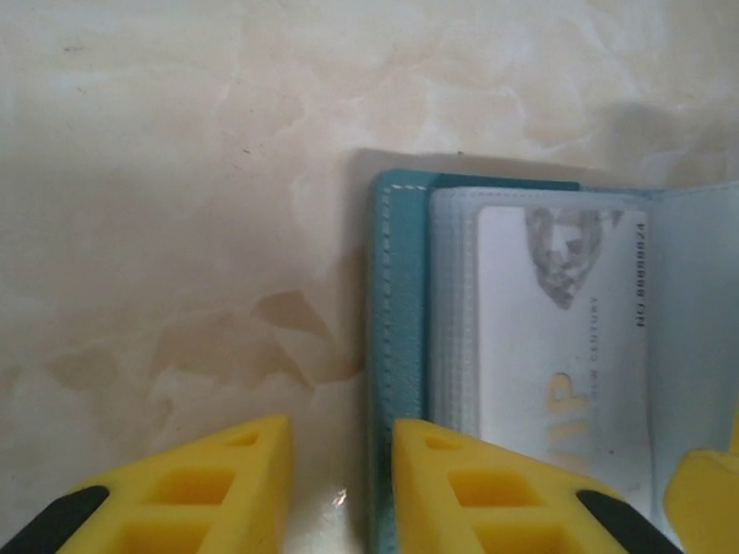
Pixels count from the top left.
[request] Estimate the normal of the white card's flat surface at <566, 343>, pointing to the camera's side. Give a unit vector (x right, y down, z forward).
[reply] x=0.48, y=0.04, z=-0.88
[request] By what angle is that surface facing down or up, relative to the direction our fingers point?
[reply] Up by 25 degrees.
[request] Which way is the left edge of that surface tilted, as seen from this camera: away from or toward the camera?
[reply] Toward the camera.
